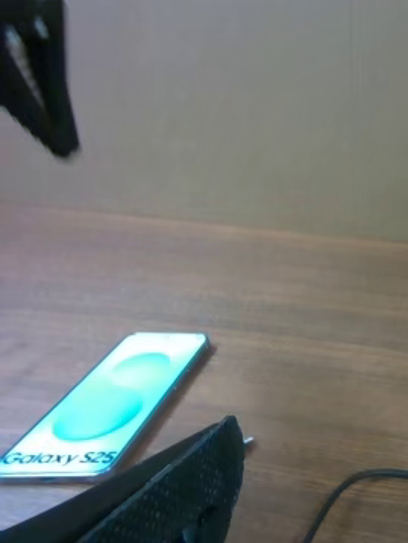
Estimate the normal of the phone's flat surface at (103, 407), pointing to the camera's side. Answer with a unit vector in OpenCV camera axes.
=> (-0.17, -0.90, -0.41)
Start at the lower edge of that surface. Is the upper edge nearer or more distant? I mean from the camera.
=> More distant.
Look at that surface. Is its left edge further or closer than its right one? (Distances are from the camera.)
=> Further.
